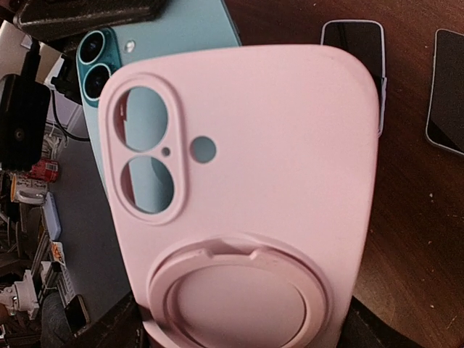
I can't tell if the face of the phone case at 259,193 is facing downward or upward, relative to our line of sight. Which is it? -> down
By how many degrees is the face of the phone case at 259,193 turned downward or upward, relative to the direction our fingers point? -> 12 degrees up
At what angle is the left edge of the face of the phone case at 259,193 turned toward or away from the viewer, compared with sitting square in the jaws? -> 7 degrees away
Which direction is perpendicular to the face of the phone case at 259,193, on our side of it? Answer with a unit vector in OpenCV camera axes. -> (-0.14, 0.21, -0.97)
